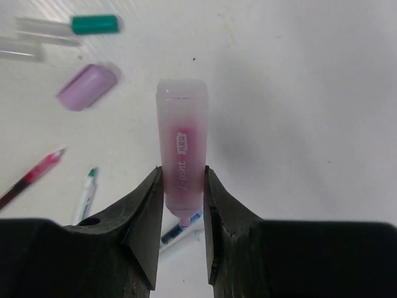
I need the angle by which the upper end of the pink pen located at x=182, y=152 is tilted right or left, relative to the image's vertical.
2° left
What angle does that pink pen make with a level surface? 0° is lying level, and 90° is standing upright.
8°
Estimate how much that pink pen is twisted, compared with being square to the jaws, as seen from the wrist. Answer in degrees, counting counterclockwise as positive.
0
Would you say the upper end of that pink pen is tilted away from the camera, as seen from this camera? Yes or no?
no
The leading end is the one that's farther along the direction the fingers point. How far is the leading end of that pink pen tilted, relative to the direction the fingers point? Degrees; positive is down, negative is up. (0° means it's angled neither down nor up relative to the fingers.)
-75
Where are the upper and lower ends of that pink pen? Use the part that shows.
x=180, y=79 and x=184, y=226
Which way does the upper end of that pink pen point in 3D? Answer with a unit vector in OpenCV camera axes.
x=0.01, y=-0.81, z=-0.59
